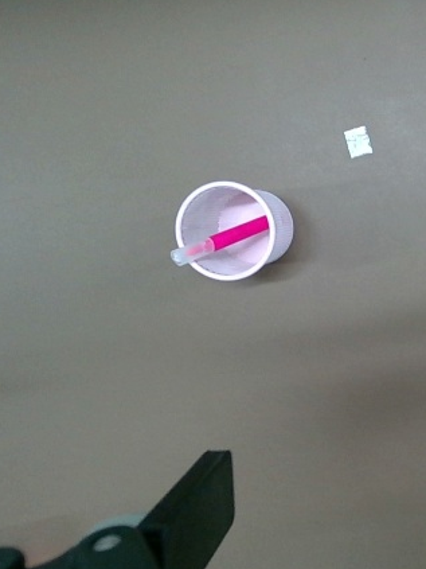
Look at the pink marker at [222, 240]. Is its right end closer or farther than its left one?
Farther

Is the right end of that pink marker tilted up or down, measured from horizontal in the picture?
Up

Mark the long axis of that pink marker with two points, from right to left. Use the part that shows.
[268, 221] and [172, 260]

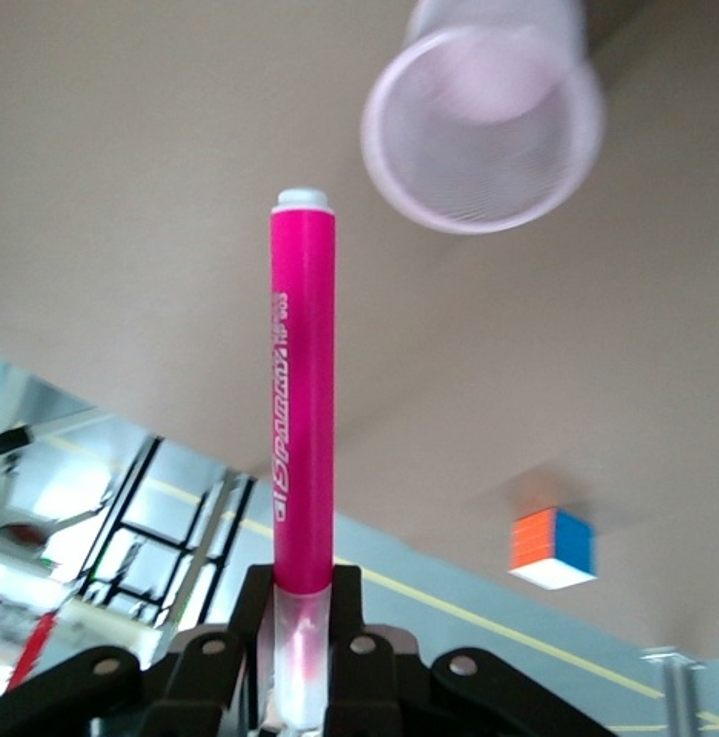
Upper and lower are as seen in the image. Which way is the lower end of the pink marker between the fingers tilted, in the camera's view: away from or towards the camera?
Away

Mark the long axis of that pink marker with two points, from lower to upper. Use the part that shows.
[299, 730] and [304, 189]

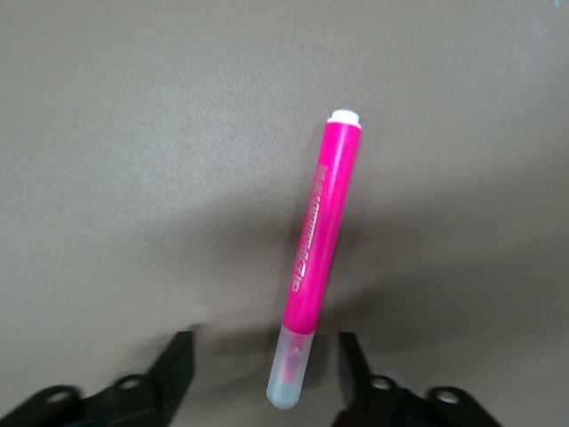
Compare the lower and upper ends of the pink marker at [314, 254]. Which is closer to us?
Upper

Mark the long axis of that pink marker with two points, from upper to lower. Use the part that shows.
[346, 110] and [280, 408]

